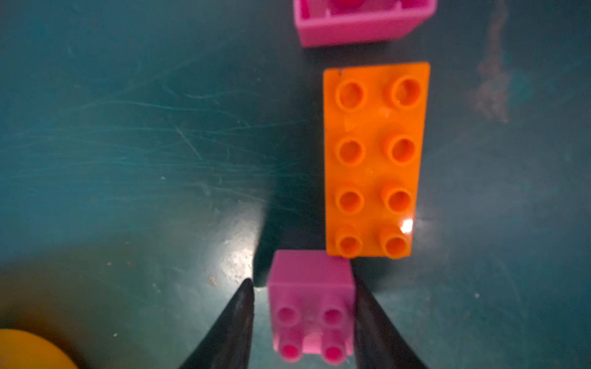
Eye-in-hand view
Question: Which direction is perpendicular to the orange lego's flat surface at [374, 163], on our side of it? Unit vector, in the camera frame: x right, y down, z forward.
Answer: x=-0.10, y=0.31, z=-0.95

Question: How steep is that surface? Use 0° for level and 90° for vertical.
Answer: 1 degree.

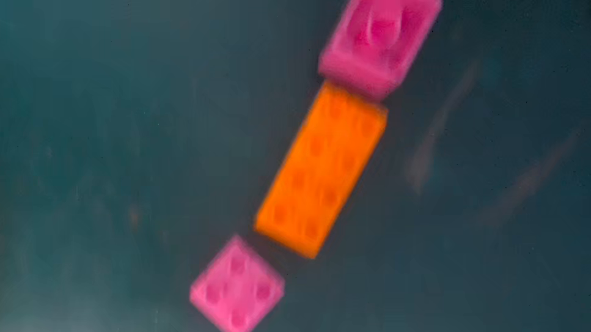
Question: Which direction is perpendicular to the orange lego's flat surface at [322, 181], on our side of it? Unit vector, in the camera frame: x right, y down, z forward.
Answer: x=0.22, y=-0.22, z=-0.95

